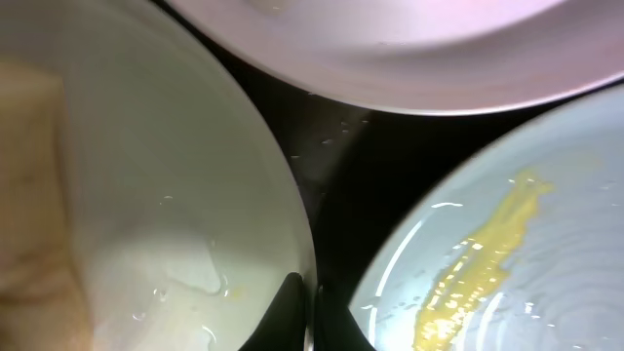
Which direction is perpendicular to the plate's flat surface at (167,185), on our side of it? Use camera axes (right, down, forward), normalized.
[-0.01, 0.25, -0.97]
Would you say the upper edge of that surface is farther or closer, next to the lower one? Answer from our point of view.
closer
